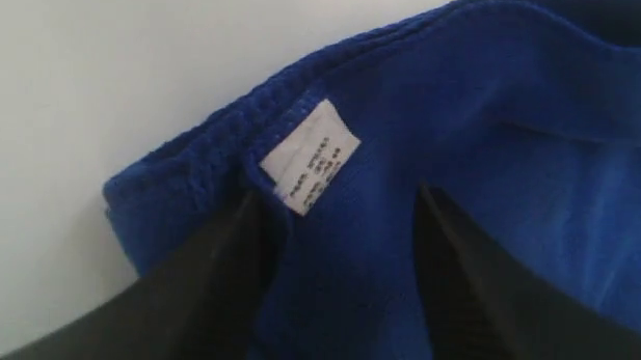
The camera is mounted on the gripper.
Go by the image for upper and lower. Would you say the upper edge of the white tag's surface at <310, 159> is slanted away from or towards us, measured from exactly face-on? towards
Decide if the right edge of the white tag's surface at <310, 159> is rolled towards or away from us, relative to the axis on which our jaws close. away
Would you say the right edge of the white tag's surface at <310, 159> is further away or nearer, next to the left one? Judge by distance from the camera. further away
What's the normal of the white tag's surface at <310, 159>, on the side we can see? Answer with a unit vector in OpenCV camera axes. (0.64, 0.23, -0.74)
